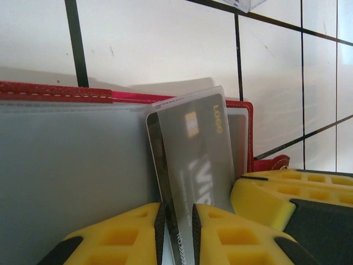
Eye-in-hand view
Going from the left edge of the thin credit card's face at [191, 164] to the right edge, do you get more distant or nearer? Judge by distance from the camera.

more distant

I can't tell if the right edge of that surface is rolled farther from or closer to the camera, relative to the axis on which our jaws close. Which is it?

farther

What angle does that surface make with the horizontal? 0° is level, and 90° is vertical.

1°

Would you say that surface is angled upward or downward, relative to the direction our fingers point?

up

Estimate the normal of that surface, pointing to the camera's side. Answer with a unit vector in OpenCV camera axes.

x=0.64, y=0.04, z=-0.77

